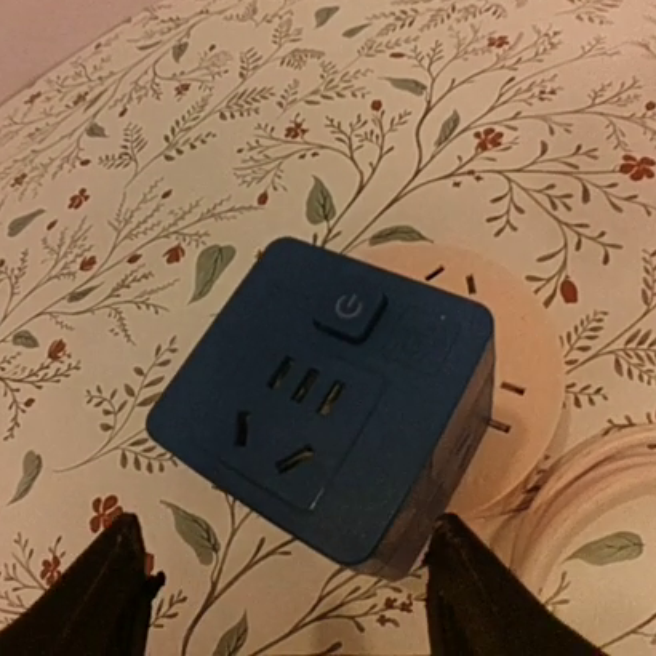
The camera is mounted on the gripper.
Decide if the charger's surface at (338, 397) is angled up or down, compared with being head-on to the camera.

Up.

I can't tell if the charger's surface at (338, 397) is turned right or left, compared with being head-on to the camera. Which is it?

Left.

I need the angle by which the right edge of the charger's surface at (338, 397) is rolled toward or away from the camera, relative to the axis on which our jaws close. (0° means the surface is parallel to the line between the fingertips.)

17° toward.

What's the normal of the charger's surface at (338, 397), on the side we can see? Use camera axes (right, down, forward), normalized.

[-0.24, -0.46, -0.85]

